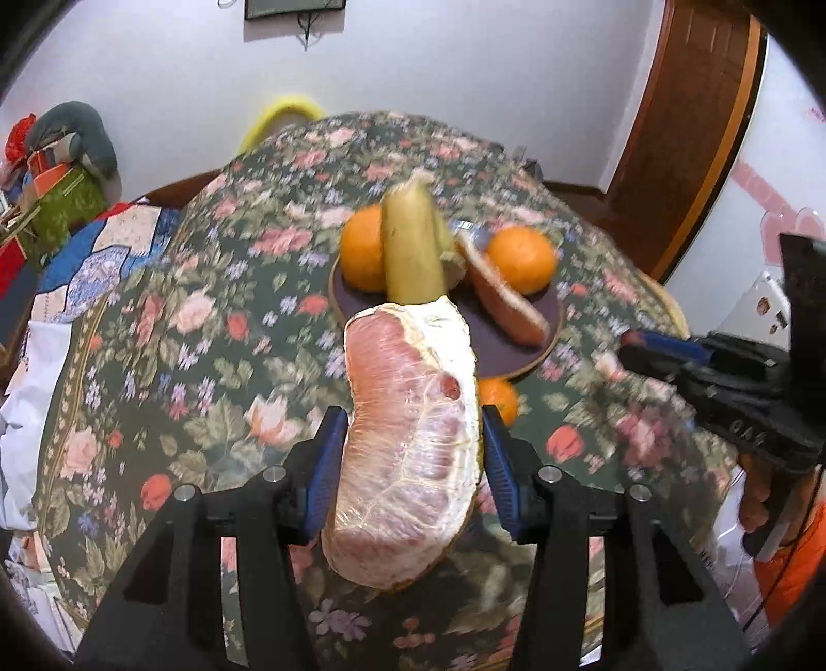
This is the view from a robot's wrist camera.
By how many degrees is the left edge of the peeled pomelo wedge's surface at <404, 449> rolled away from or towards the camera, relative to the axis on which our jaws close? away from the camera by 8 degrees
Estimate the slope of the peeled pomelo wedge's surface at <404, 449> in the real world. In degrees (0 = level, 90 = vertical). 15 degrees
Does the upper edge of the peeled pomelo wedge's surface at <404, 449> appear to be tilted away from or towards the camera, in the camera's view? away from the camera
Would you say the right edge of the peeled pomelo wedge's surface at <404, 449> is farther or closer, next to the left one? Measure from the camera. closer
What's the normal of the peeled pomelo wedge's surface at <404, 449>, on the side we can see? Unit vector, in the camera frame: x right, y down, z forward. [-0.12, -0.58, -0.81]
